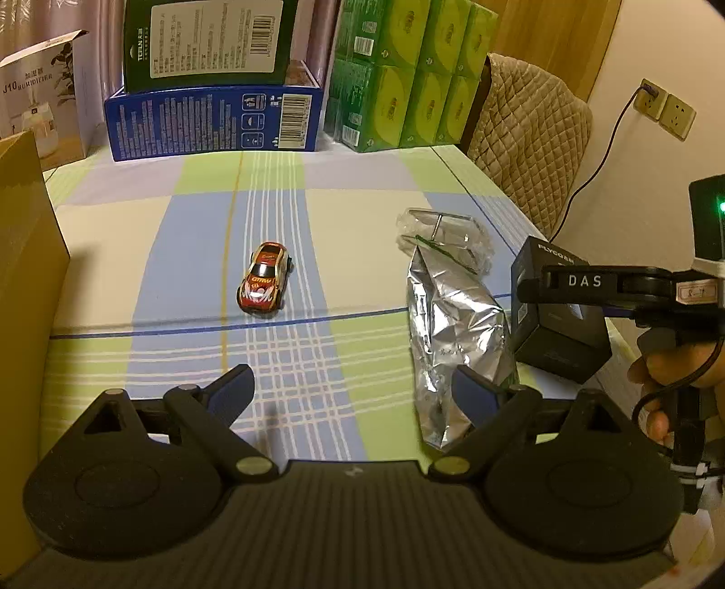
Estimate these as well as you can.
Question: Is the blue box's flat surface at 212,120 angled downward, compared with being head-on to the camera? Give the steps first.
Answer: Normal (right, down, forward): [0.27, 0.74, -0.62]
Result: Yes

